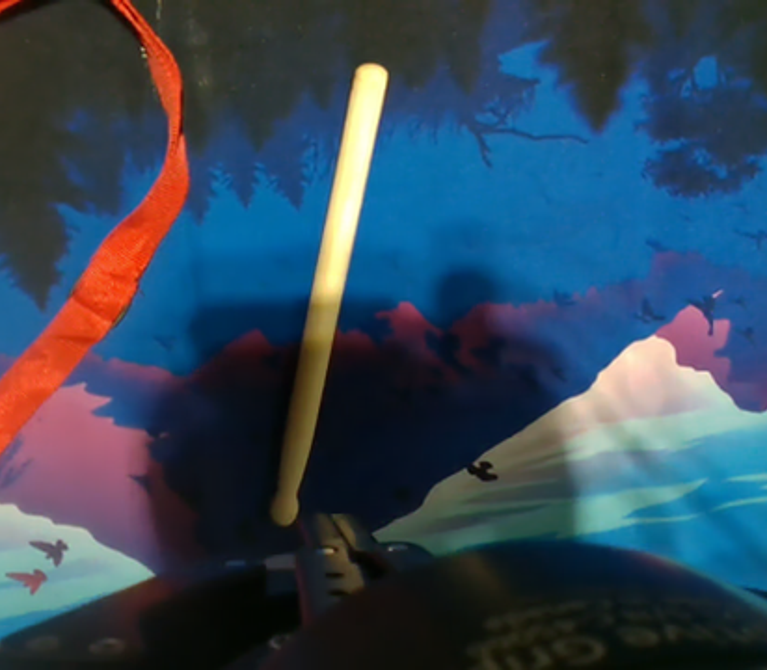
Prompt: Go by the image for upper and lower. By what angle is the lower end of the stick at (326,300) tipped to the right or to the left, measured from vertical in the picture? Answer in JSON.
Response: {"direction": "left", "degrees": 11}

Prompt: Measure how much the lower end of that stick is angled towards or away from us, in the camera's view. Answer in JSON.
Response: {"direction": "away", "degrees": 7}

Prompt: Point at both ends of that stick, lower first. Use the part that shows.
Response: (281,525) and (374,64)

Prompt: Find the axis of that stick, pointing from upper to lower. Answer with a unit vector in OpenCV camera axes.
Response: (-0.20, 0.97, 0.14)

